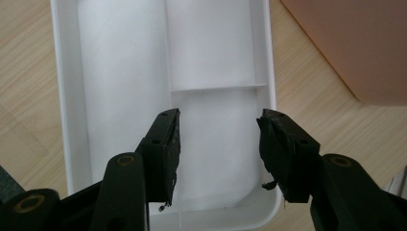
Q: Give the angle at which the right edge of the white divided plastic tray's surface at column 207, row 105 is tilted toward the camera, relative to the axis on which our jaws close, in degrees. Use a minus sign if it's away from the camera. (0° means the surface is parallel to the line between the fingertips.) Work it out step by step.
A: Normal (right, down, forward): [0.06, 0.02, -1.00]
Line between the fingertips: [1.00, 0.00, 0.00]
Result: -3
